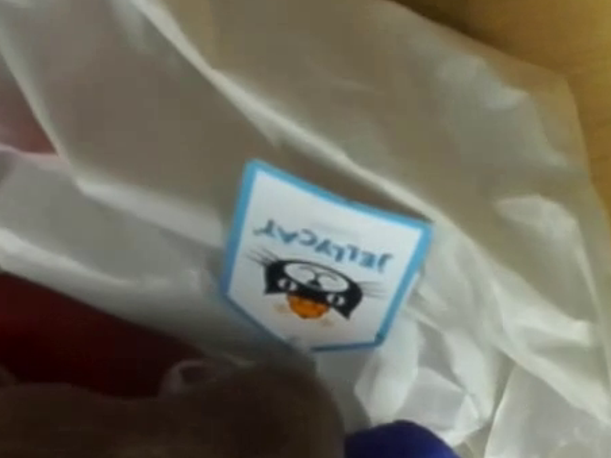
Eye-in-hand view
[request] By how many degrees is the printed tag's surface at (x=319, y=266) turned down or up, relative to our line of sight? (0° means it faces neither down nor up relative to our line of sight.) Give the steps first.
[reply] Normal (right, down, forward): [-0.24, 0.73, -0.64]
Result: 50 degrees down.
